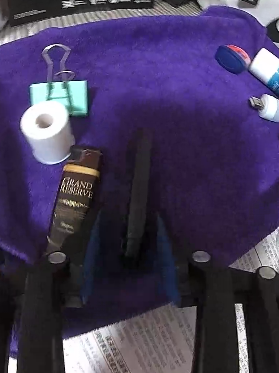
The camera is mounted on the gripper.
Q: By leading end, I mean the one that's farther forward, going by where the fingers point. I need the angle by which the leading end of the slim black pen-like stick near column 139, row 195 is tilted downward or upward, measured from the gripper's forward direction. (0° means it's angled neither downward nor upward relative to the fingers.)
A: 46° up
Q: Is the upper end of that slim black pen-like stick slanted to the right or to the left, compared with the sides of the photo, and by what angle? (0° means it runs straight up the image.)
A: 6° right
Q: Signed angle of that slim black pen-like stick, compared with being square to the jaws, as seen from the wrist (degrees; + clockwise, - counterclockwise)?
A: 9
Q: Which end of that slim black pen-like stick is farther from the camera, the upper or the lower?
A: upper
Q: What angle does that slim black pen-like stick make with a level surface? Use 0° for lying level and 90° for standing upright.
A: 1°
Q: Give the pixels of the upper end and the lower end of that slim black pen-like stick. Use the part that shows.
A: column 145, row 132 and column 132, row 258
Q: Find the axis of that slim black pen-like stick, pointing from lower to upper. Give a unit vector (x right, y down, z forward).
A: x=0.10, y=-0.93, z=0.36
